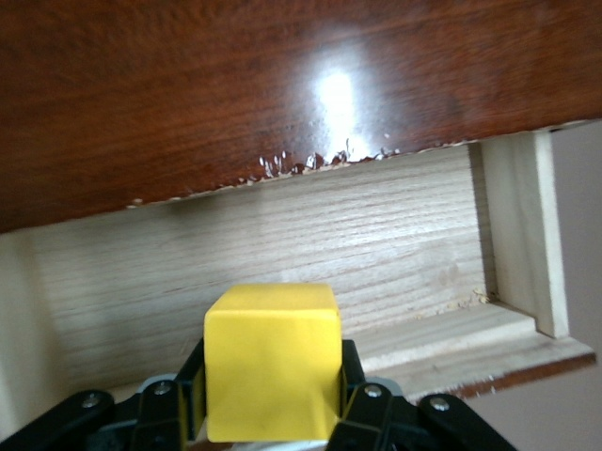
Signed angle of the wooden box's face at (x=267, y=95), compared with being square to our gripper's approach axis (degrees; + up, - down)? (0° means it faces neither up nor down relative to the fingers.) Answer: 3
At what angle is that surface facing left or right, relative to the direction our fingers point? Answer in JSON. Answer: {"direction": "right", "degrees": 7}
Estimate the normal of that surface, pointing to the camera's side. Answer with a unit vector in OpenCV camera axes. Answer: (0.12, 0.06, -0.99)
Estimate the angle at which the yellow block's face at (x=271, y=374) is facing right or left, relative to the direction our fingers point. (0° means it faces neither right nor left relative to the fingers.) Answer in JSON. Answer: {"direction": "right", "degrees": 1}
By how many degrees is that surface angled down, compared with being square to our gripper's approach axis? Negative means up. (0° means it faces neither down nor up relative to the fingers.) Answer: -7
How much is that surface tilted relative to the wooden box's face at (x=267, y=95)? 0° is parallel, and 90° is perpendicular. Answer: 7 deg.
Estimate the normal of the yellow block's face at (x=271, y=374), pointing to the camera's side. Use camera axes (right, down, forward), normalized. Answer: (0.01, 0.00, -1.00)
